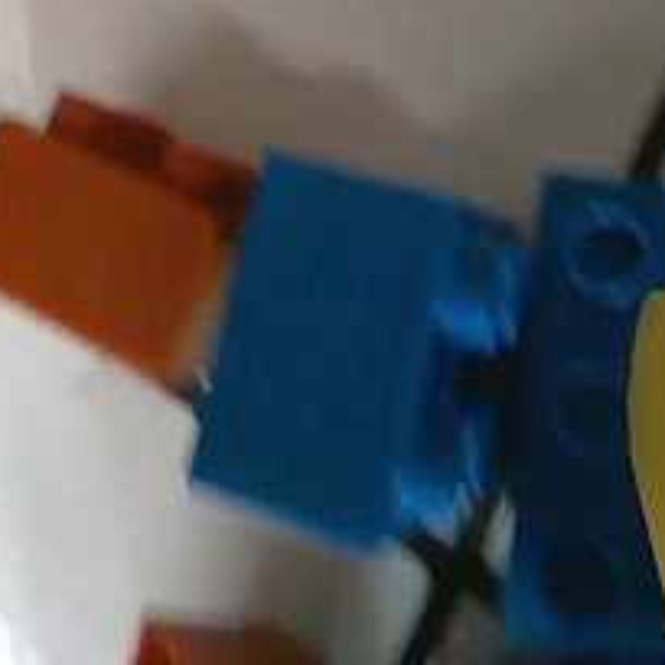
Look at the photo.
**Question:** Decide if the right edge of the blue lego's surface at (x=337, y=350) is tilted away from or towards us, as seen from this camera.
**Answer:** towards us

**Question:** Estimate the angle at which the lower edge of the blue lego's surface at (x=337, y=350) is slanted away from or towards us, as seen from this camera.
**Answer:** 2° away from us

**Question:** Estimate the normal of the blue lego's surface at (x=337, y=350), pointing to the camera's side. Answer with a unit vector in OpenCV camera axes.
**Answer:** x=-0.22, y=0.03, z=-0.97

